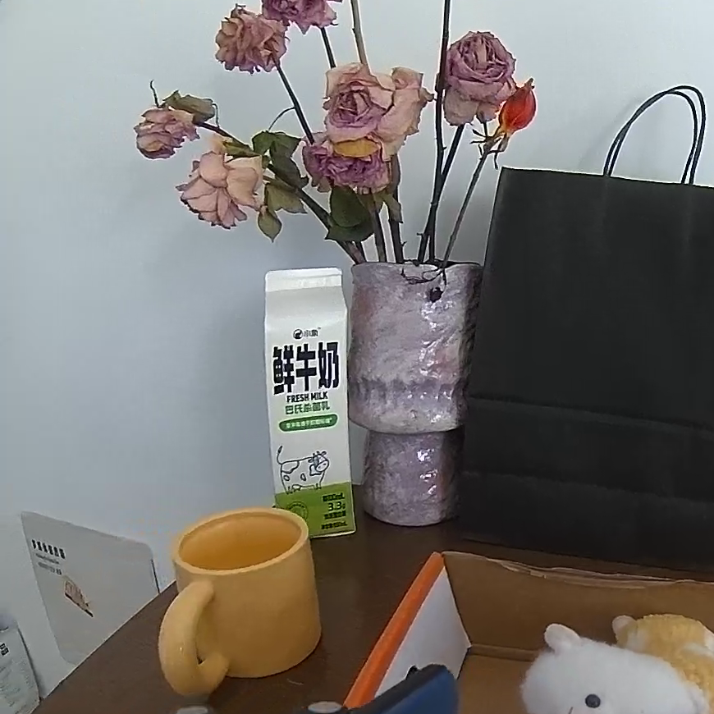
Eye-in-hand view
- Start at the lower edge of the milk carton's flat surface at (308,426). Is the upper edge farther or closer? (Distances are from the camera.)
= Closer
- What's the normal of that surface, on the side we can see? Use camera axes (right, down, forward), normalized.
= (0.17, 0.13, -0.98)
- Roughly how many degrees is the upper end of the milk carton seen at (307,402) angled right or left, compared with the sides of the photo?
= 2 degrees left
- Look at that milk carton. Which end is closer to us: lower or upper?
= Upper
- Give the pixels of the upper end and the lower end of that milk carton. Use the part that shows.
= (309,267) and (317,538)
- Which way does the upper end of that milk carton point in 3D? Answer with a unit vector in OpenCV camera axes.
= (-0.02, -0.99, -0.11)
